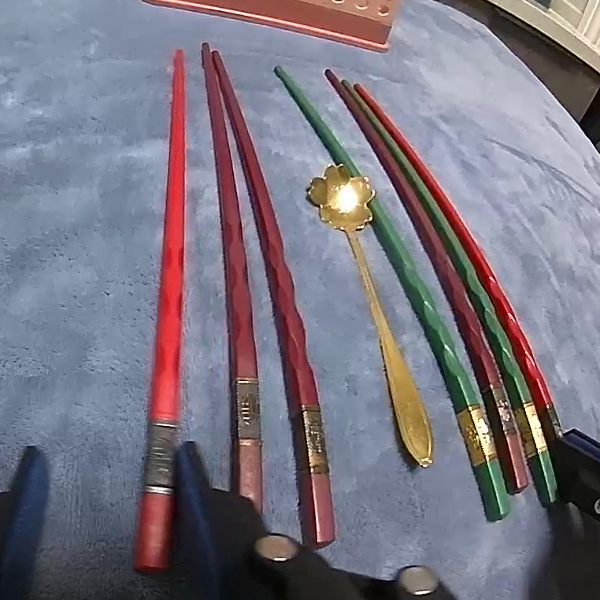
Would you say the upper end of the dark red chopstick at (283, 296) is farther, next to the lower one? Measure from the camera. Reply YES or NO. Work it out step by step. Ends: upper (214, 52); lower (319, 547)
Axis, lower to upper (right, down, forward): [-0.19, -0.83, 0.52]
Result: YES
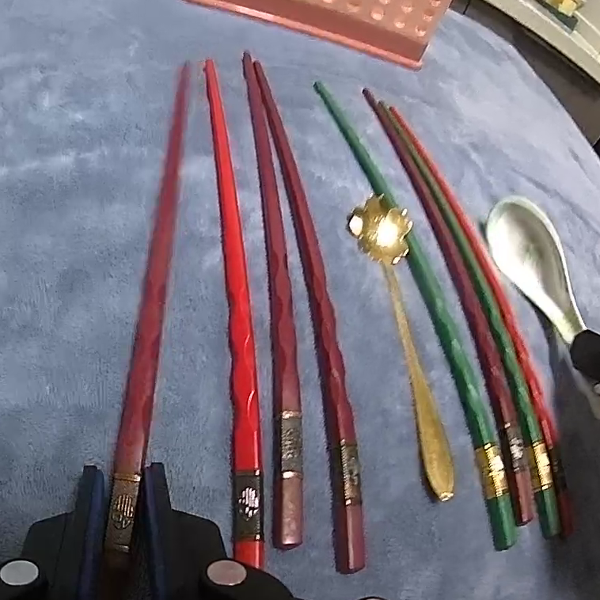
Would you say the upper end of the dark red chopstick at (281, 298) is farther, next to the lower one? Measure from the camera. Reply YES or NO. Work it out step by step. Ends: upper (245, 52); lower (286, 548)
Axis, lower to upper (right, down, forward): [-0.08, -0.85, 0.52]
Result: YES
